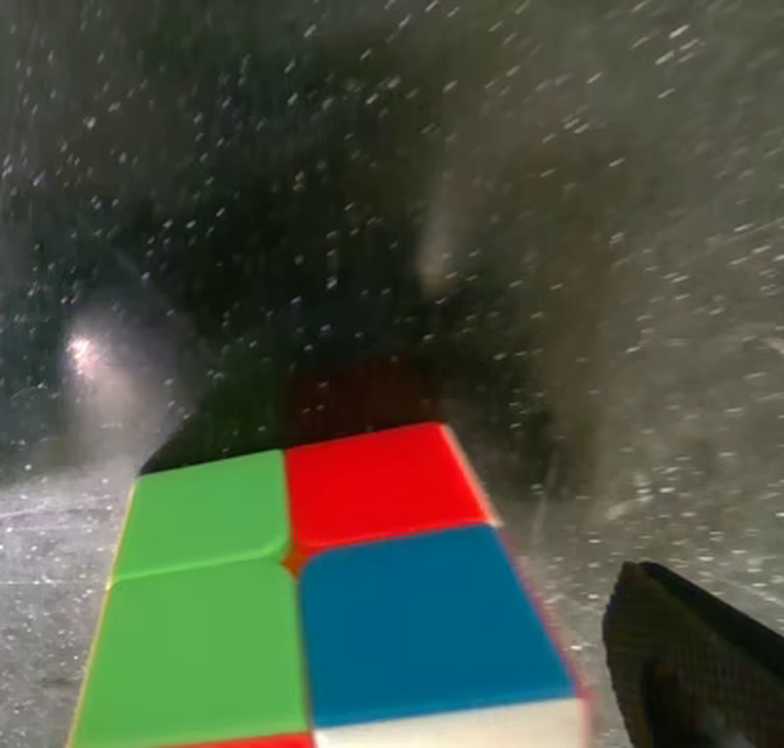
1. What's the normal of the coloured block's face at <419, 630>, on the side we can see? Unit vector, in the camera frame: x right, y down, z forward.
(-0.13, -0.88, -0.46)
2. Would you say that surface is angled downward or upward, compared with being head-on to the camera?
up
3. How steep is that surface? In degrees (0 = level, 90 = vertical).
89 deg
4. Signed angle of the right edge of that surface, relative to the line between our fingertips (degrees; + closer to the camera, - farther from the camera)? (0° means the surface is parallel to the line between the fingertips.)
16
